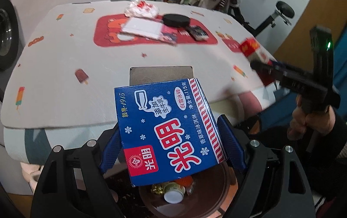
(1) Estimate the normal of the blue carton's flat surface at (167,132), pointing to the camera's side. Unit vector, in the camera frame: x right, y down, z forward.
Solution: (0.20, -0.35, -0.91)
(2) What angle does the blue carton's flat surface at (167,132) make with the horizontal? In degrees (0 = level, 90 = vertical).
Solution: 7°.
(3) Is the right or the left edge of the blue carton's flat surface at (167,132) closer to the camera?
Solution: Left.
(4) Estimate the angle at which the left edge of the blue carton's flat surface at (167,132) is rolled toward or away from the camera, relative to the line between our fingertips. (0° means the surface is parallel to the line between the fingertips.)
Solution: 10° toward.
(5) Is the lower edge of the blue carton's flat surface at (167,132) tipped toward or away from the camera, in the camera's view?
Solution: Toward.
